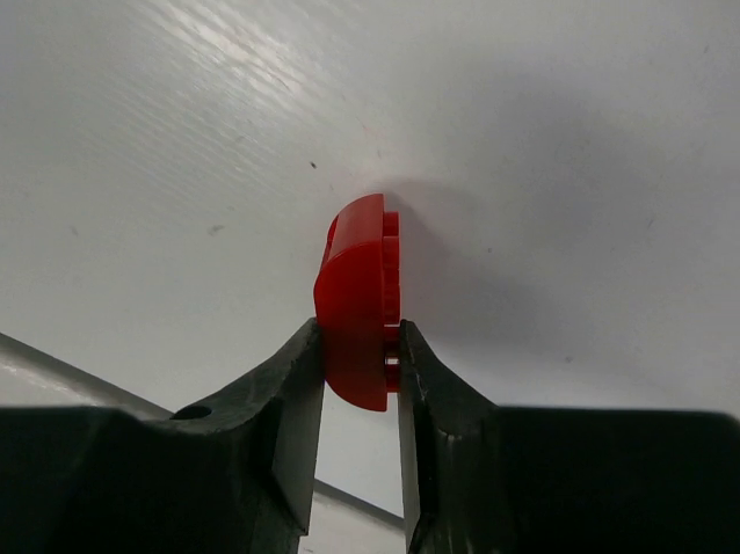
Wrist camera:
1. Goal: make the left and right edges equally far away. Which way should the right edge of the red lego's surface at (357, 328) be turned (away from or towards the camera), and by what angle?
Turn it away from the camera by 8 degrees.
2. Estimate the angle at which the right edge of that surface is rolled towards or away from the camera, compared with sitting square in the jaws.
Towards by 4 degrees.
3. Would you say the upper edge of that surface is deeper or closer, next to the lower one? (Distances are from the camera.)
Closer.
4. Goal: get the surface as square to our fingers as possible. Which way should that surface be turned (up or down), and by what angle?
Turn it down by 20 degrees.
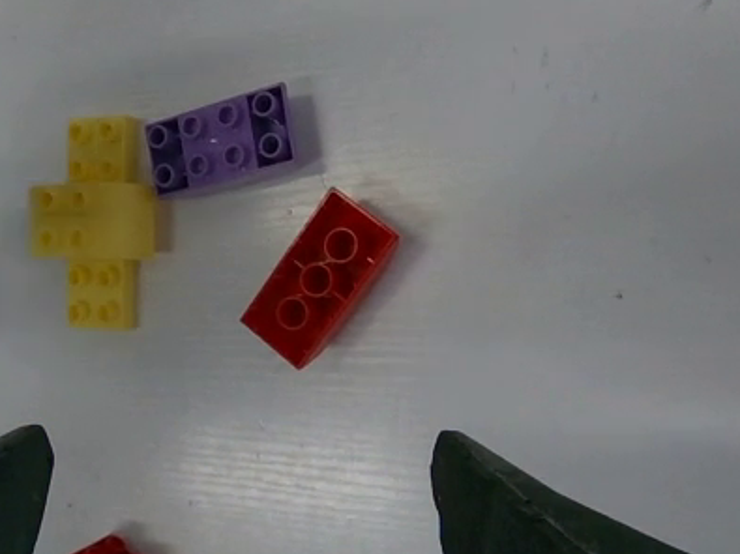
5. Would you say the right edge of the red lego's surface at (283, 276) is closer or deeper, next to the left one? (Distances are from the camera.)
Closer.
